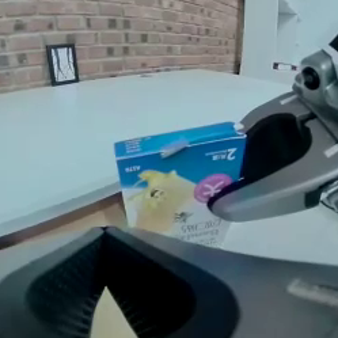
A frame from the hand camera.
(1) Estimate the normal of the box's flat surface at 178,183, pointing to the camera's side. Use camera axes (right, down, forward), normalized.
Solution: x=0.26, y=0.61, z=-0.75
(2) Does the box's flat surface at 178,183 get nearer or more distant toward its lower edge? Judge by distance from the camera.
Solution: more distant
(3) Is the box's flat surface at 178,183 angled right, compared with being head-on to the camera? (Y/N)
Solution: Y
